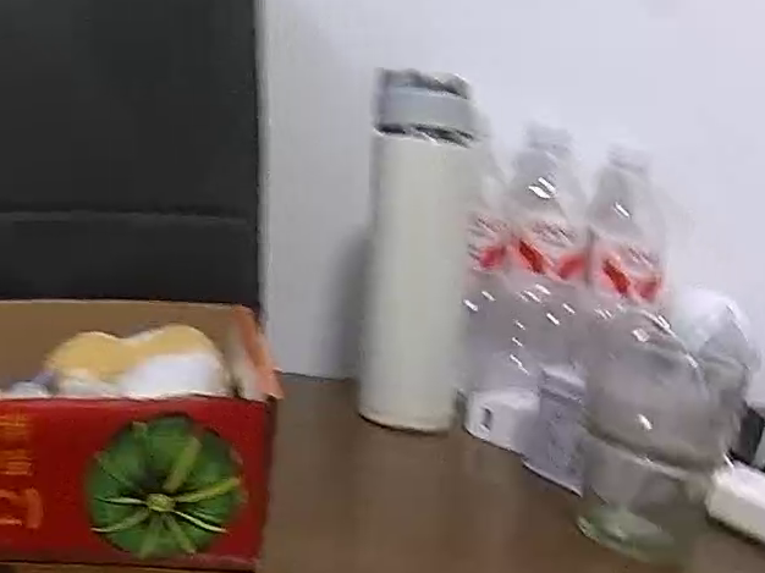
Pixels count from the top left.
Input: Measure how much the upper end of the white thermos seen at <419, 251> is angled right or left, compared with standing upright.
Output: Right by 1°.
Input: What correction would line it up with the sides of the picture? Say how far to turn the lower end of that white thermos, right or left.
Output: Turn it right by 6°.
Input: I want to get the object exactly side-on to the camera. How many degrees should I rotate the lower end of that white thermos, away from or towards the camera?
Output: Turn it towards the camera by 3°.
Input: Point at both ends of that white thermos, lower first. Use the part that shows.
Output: <397, 430> and <432, 73>
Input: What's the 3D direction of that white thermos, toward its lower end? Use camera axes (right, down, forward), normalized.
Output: (-0.13, 0.99, 0.10)
